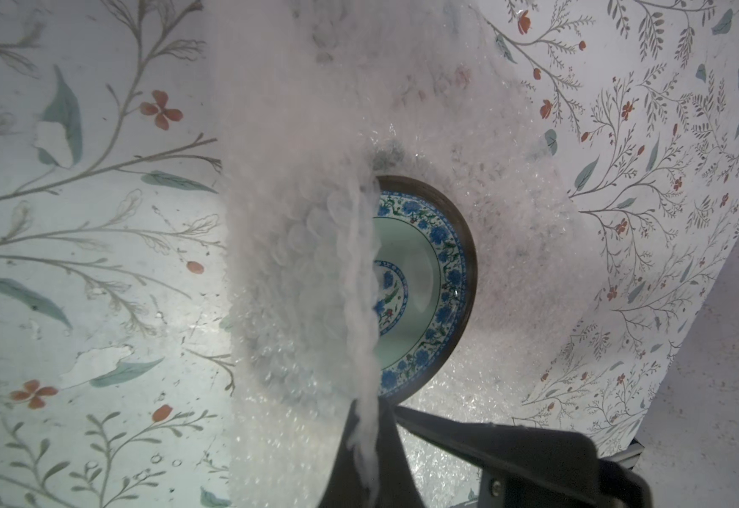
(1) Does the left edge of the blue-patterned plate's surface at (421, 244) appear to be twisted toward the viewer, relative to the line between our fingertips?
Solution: Yes
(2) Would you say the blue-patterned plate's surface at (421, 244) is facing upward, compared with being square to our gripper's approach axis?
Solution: Yes
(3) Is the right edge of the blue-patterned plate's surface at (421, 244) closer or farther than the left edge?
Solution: Farther
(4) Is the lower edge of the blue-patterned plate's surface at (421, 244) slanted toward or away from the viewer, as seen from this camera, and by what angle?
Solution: 15 deg away from the viewer
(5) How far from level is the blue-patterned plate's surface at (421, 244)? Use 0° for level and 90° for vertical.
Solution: 5 deg
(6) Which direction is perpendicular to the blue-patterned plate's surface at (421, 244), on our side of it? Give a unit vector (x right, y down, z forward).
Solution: [0.28, 0.27, -0.92]
